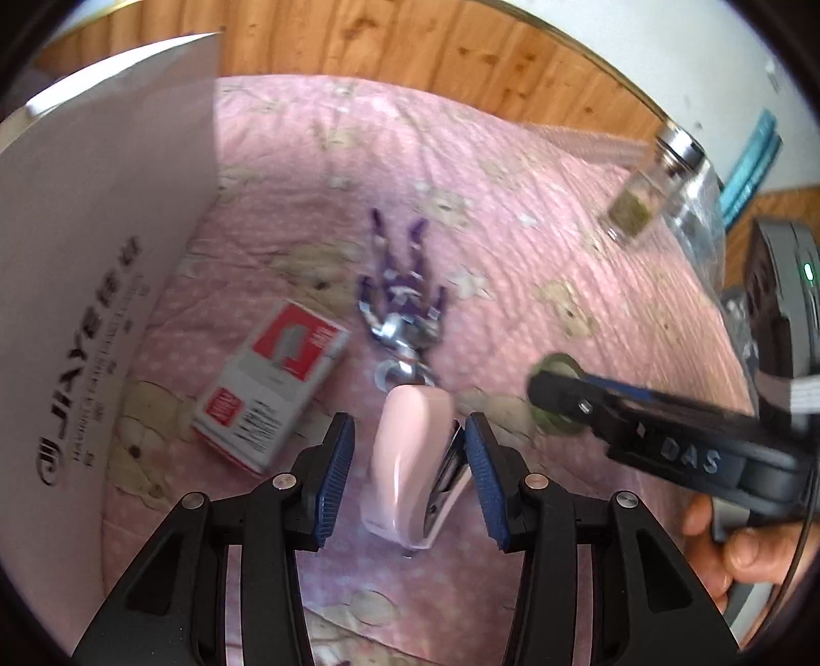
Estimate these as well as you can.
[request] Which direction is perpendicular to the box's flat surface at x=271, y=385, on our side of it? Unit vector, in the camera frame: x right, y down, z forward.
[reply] (0.28, -0.51, -0.81)
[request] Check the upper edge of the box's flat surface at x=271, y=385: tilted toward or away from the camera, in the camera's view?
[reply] away
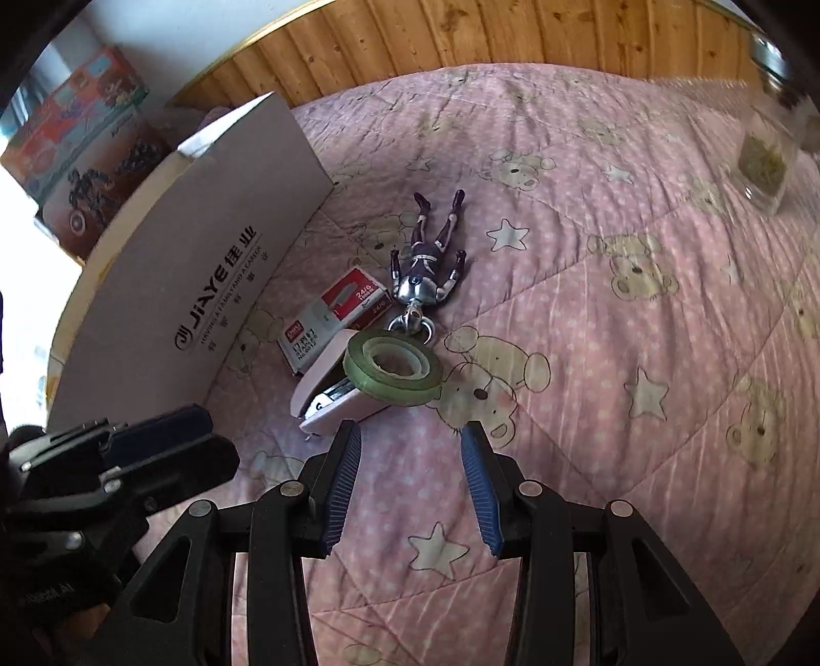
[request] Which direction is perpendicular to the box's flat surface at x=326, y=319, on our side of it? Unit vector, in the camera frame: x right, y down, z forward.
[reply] (-0.33, -0.48, -0.81)
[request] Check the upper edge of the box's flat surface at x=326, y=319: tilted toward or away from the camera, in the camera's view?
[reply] away
